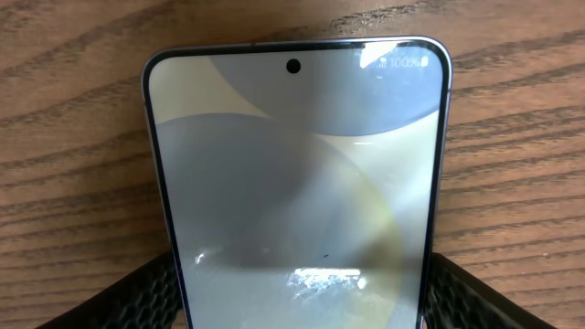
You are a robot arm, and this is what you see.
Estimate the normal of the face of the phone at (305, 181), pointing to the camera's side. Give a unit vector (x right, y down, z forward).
(-0.04, 0.30, -0.95)
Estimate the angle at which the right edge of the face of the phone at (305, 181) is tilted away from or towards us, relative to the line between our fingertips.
2 degrees towards us.
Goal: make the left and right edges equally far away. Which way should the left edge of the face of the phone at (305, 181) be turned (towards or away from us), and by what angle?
0 degrees.
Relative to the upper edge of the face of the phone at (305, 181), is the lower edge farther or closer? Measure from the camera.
Farther.
